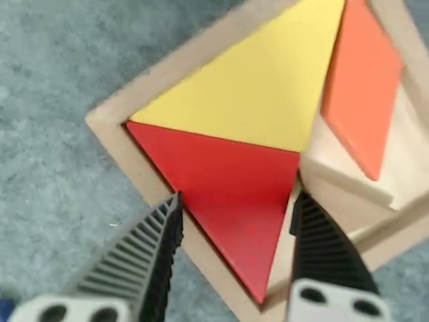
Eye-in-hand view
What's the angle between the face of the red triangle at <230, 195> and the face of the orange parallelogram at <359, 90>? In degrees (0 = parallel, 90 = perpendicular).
1 deg
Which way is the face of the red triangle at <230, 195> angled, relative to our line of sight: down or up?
down
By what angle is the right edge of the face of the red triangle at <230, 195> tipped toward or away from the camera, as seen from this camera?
6 deg away
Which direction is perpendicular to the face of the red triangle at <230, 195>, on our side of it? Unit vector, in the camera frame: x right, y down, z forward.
[0.04, 0.20, -0.98]
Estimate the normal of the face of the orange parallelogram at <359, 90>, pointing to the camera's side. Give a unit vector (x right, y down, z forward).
[0.05, 0.19, -0.98]
